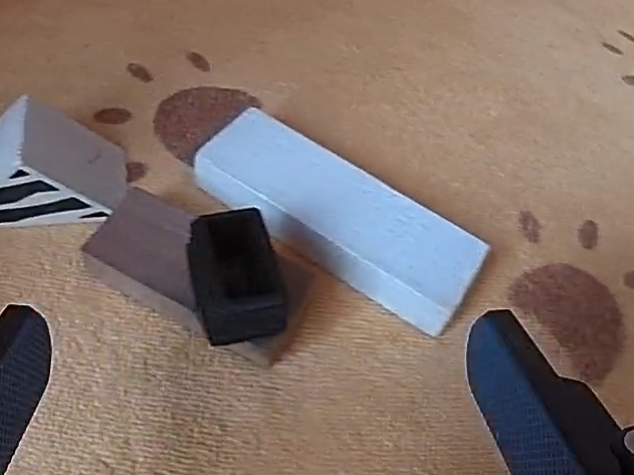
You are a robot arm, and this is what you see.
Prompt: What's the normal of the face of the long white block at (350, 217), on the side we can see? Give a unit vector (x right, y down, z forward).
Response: [0.15, -0.55, -0.82]

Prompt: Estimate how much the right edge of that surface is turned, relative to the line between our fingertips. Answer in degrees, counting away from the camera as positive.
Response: 3

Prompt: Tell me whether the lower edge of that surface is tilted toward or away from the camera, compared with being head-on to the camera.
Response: Toward.

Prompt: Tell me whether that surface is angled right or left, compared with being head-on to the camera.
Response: Right.

